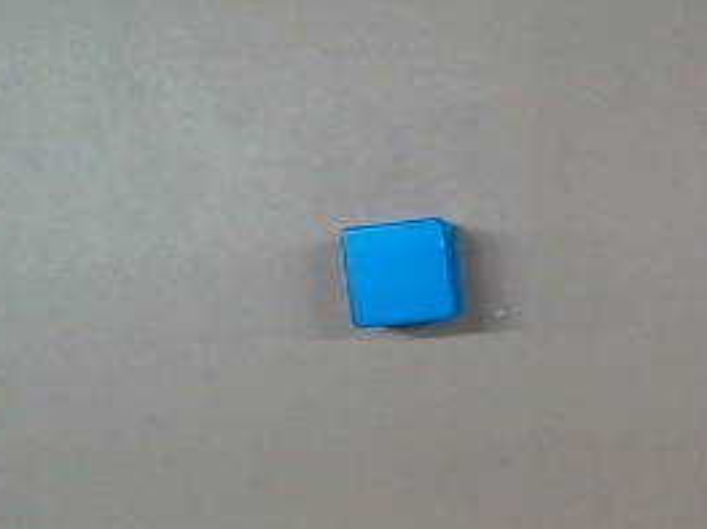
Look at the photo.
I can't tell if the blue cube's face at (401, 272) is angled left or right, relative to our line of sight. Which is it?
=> left
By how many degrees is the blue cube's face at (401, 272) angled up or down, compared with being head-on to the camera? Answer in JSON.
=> {"direction": "none", "degrees": 0}
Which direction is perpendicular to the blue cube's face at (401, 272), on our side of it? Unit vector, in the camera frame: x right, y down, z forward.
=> [-0.22, -0.01, -0.97]
